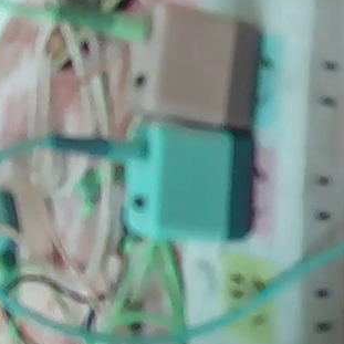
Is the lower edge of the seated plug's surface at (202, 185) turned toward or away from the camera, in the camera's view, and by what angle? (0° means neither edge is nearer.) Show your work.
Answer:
Normal (right, down, forward): (0.47, 0.08, -0.88)
Result: Away from the camera by 6°
